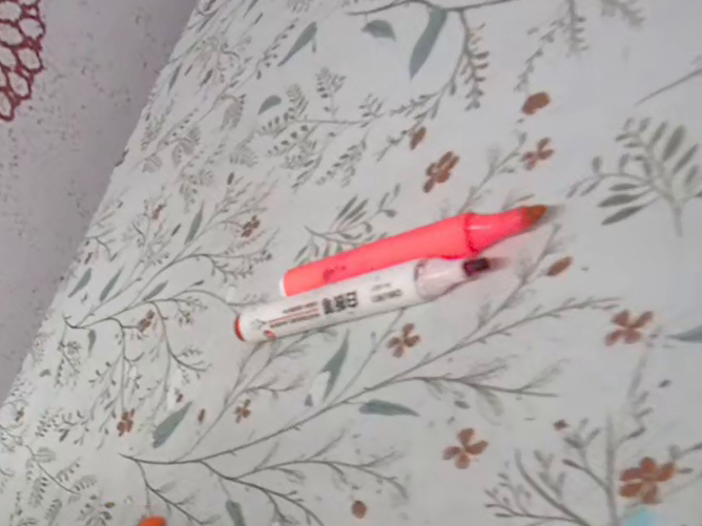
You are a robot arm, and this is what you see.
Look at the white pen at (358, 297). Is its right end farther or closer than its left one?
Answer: closer
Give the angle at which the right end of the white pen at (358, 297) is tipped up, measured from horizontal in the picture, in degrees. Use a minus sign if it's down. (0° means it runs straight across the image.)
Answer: 15
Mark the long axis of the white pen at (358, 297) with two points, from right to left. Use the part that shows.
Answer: (496, 261) and (234, 330)
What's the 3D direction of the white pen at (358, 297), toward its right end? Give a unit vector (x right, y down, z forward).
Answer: (0.77, -0.18, -0.61)
